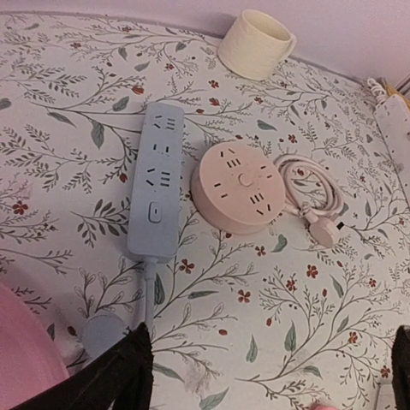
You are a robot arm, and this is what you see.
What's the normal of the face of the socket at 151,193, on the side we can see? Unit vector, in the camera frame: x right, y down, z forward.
x=0.34, y=-0.45, z=-0.83
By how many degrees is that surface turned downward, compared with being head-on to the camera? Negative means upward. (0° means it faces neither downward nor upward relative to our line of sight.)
-29
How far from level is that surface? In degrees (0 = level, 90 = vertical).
1 degree
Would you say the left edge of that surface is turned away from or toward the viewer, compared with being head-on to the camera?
Toward the viewer
